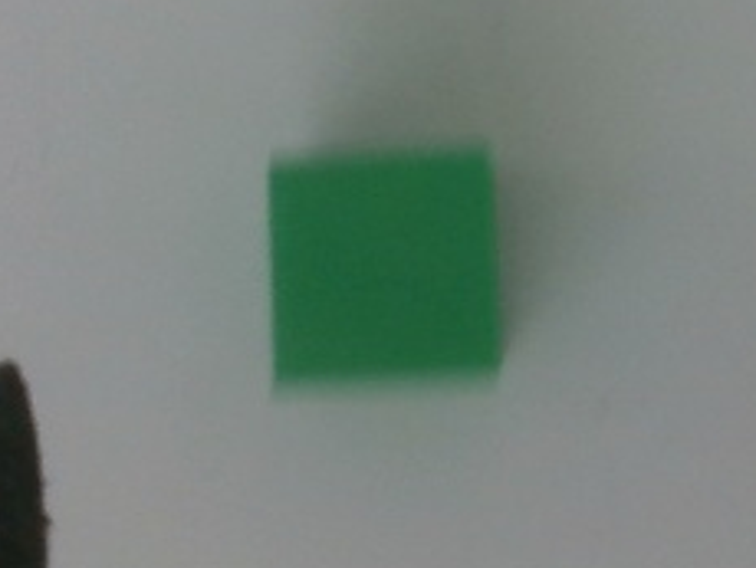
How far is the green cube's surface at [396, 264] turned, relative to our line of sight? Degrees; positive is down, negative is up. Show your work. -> Normal (right, down, forward): [-0.10, 0.01, -0.99]
Result: 0
